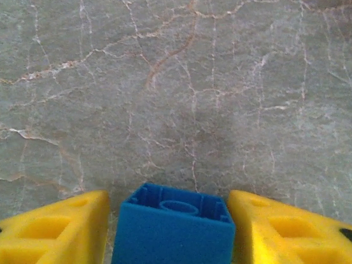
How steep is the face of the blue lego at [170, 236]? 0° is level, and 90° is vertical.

2°

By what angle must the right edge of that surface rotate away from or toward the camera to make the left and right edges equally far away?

turn it away from the camera by 4°

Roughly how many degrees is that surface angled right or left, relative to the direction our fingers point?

left by 5°

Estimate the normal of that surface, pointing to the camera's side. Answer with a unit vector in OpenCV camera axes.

x=-0.04, y=-0.03, z=-1.00

